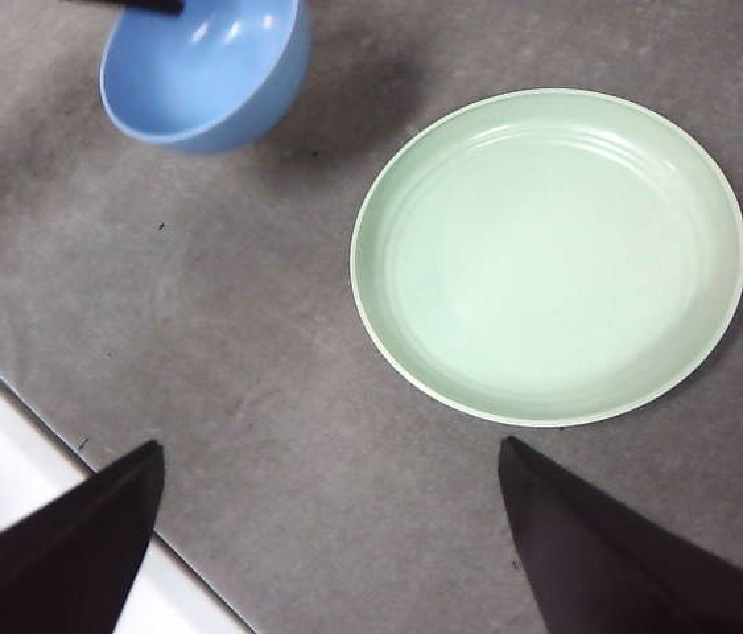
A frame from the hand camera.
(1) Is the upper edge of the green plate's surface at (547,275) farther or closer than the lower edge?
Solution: Farther
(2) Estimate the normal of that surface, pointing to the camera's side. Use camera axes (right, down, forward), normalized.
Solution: x=-0.22, y=-0.34, z=-0.92
